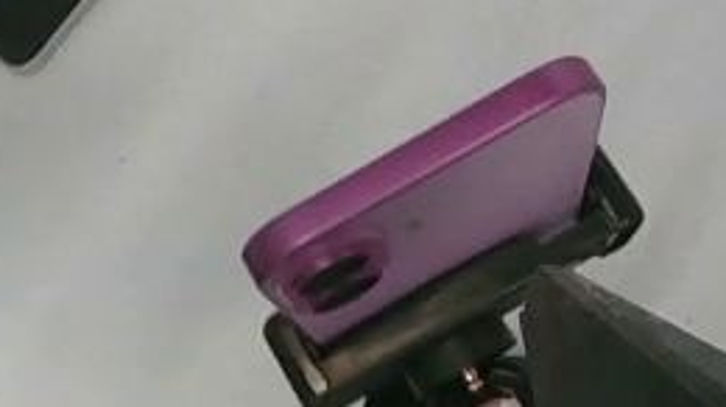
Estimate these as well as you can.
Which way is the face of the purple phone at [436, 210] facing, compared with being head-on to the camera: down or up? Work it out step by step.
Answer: Normal (right, down, forward): [0.48, 0.79, -0.38]
Result: Down.
